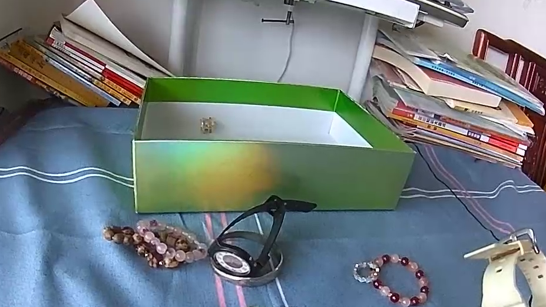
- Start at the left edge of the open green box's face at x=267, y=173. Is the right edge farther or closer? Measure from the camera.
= farther
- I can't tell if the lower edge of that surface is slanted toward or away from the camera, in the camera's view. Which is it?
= away from the camera
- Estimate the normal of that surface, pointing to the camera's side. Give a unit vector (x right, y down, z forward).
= (0.24, 0.47, -0.85)
